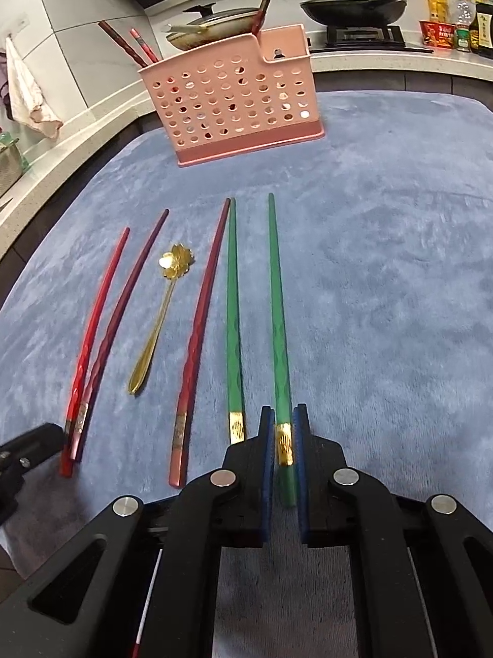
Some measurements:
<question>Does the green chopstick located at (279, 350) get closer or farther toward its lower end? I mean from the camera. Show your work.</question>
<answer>Ends: lower (288, 506); upper (271, 193)
Axis, upper to lower (right, down, forward): (-0.01, 0.82, -0.57)
Result: Closer.</answer>
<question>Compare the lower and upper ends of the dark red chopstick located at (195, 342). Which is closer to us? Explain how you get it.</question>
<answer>Ends: upper (228, 198); lower (175, 487)
Axis, lower to upper (right, down, forward): (0.07, -0.82, 0.57)
Result: Lower.</answer>
